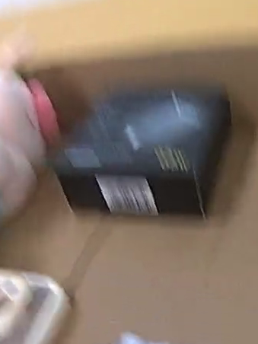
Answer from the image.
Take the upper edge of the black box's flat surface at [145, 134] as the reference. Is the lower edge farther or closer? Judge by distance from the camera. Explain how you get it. Normal (right, down, forward): (-0.25, -0.74, -0.62)
Result: closer
